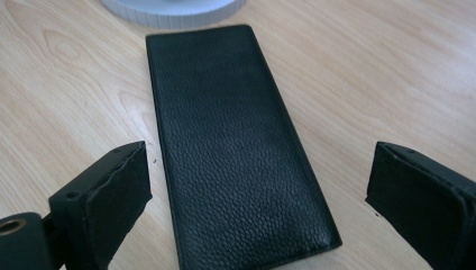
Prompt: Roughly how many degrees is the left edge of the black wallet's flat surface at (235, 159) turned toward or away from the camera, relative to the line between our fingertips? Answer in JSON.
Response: {"direction": "toward", "degrees": 4}

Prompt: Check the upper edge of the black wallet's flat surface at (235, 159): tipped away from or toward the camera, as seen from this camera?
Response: Away.

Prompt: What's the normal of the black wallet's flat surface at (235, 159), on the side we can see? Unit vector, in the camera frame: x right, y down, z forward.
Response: [0.08, -0.44, -0.90]

